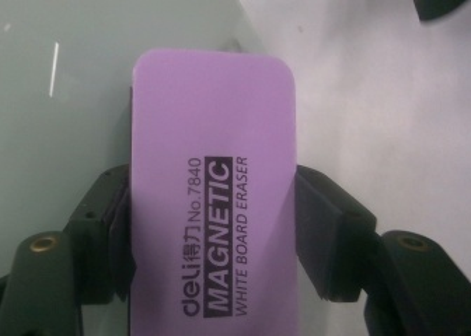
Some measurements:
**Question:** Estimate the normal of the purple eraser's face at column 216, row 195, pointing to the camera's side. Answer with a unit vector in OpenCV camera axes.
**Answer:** [0.29, -0.12, -0.95]

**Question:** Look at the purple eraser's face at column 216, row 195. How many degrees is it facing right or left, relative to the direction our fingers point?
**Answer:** right by 7 degrees

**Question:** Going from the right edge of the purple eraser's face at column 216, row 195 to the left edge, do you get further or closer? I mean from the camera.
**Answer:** closer

